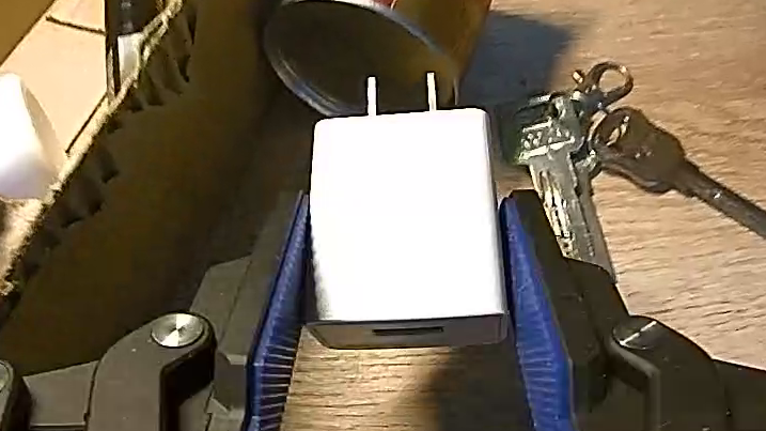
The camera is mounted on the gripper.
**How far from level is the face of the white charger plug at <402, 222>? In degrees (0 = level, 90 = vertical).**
4°

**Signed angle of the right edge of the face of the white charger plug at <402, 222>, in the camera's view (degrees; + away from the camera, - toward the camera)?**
-7

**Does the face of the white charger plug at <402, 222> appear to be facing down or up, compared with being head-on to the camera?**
Up

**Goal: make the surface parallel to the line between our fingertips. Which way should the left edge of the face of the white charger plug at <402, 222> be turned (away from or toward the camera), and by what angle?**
Turn it 6° toward the camera

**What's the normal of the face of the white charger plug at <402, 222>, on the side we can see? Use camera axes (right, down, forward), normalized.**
(-0.13, -0.42, -0.90)

